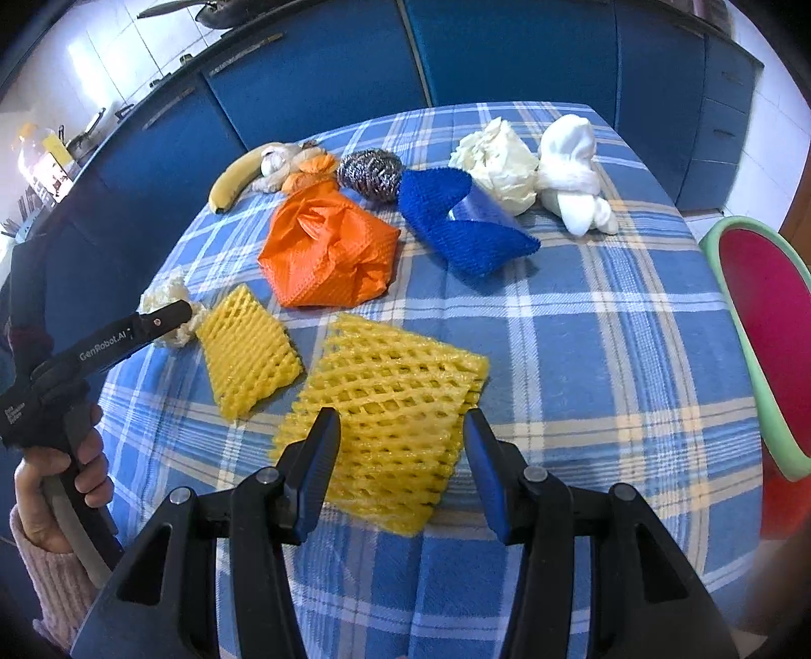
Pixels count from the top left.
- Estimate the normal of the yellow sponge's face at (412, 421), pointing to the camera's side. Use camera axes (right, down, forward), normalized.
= [-0.17, -0.45, -0.88]
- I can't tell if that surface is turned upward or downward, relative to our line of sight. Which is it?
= Upward.
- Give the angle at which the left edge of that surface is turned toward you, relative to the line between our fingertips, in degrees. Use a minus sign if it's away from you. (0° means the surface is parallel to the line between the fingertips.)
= -11
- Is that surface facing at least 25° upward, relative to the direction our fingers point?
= Yep.
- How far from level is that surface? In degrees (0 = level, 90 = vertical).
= 7°.
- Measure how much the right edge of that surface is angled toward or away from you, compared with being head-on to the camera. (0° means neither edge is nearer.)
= 9° toward me.
